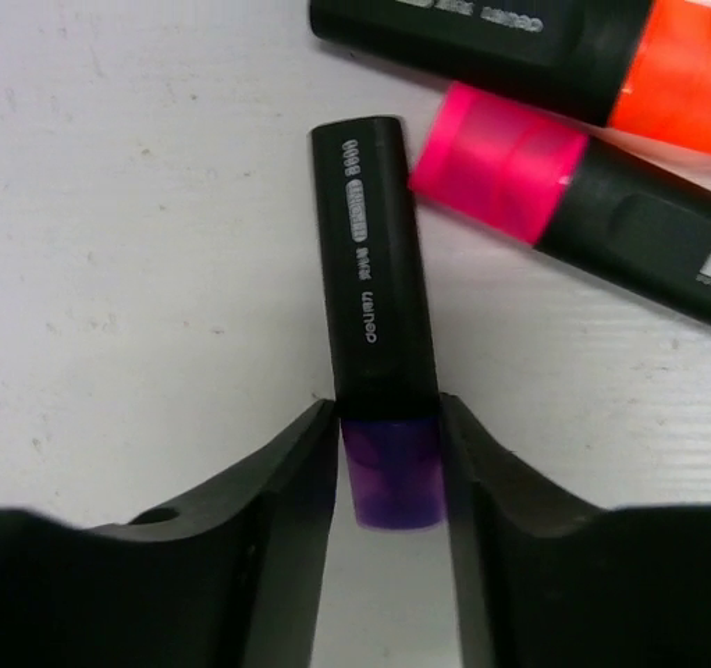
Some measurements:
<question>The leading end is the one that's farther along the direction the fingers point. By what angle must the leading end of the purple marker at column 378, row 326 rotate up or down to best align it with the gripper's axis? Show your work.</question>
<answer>Ends: upper column 352, row 119; lower column 404, row 530
Axis, lower to upper (right, down, forward): (-0.13, -0.99, -0.11)
Fingers: (0.06, -0.76, 0.65)
Result: turn it 47 degrees down</answer>
